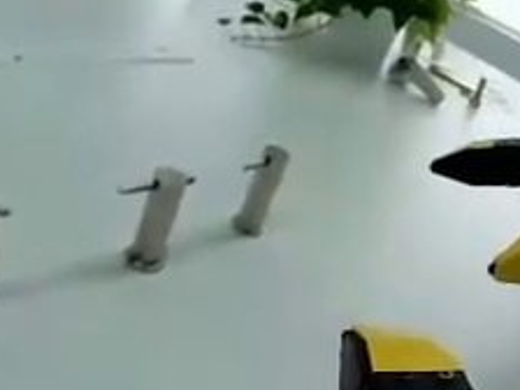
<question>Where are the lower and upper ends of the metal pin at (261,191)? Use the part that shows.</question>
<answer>(244,234) and (278,146)</answer>
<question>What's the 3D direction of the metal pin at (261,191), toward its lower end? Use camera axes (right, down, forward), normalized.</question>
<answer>x=-0.34, y=0.85, z=0.40</answer>
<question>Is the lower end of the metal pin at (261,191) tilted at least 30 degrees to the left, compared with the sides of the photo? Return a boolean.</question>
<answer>false</answer>
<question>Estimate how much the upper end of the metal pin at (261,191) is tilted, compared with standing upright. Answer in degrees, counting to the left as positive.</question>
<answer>1</answer>
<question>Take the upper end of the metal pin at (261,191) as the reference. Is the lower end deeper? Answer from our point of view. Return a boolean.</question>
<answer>true</answer>
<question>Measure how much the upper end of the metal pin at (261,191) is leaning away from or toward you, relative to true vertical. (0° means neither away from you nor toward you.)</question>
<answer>away from me by 5 degrees</answer>
